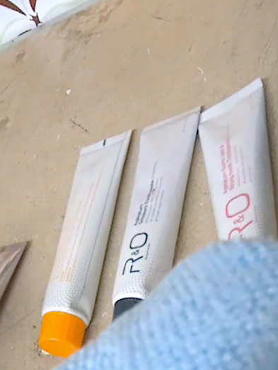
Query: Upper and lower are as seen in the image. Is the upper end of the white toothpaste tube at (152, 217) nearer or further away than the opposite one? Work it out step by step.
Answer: Ends: upper (176, 100); lower (130, 322)
Axis, lower to upper (right, down, forward): [0.18, -0.68, 0.71]
Result: further away
